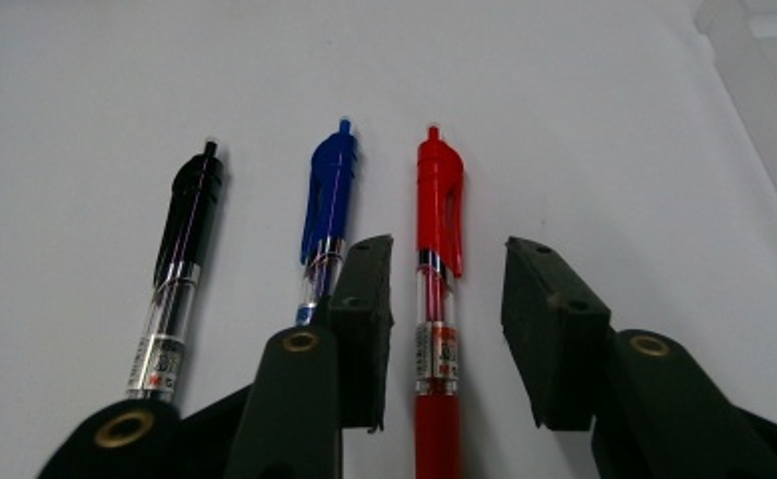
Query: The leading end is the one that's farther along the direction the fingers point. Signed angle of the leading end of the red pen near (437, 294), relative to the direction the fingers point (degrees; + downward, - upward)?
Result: -41
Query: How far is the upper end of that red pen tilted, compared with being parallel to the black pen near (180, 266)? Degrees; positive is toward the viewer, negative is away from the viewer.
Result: -2
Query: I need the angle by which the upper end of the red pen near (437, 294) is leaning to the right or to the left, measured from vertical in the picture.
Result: To the right by 1 degree
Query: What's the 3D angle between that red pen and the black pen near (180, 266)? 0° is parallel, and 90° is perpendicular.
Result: 6 degrees
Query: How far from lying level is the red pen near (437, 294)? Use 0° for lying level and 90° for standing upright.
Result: 2 degrees
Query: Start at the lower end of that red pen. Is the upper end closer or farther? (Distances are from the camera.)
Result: Farther
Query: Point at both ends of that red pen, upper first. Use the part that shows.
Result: (440, 126) and (433, 478)
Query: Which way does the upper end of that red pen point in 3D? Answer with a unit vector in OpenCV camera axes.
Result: x=0.07, y=-0.86, z=0.51
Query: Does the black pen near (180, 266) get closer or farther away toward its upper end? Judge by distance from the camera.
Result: Farther away
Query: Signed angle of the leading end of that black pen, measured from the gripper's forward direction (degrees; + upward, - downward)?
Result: 43
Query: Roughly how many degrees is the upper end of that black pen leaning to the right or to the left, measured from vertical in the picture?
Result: To the right by 13 degrees
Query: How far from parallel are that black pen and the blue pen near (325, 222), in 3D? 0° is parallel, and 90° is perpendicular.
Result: 4 degrees
